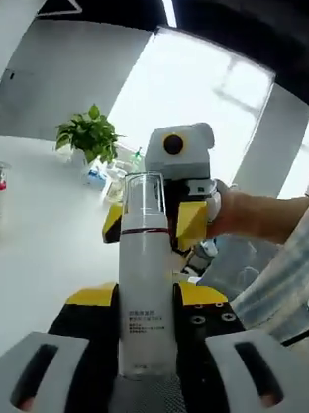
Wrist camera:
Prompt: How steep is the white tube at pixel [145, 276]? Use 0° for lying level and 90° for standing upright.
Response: 42°.

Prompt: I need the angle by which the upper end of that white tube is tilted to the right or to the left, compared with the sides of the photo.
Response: Left by 2°.

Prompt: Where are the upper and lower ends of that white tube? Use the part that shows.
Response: [142, 174] and [149, 376]

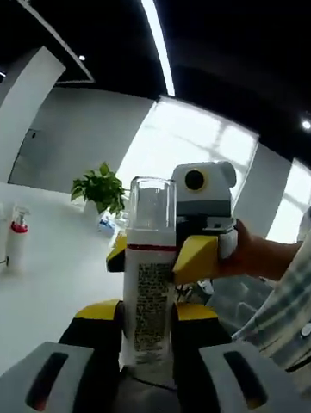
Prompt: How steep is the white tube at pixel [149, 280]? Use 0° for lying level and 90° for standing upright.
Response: 58°.

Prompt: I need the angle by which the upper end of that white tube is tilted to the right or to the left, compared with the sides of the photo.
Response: Right by 2°.

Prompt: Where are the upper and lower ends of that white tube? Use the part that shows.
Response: [152, 177] and [144, 381]

